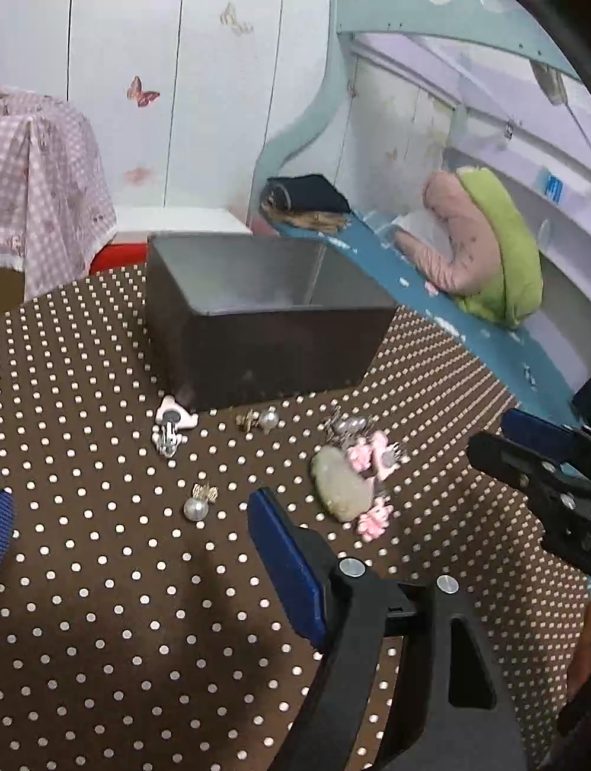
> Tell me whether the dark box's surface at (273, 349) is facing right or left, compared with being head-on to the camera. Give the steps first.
Normal (right, down, forward): x=0.46, y=0.70, z=-0.54
Result: right
